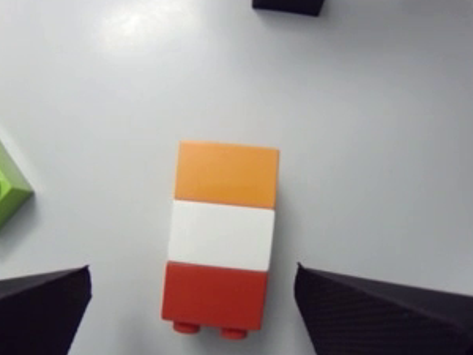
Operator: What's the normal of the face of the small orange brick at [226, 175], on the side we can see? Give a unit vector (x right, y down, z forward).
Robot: (0.02, -0.12, -0.99)
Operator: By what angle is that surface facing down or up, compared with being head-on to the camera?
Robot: up by 7°
